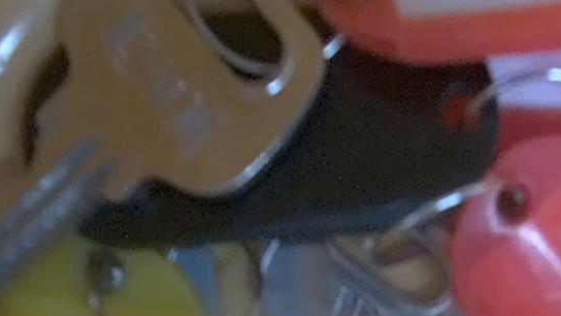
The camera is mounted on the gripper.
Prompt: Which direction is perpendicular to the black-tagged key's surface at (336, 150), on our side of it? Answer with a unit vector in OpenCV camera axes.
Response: x=-0.14, y=-0.20, z=-0.97

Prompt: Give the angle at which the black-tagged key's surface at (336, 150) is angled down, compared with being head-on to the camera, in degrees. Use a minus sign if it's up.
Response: -13

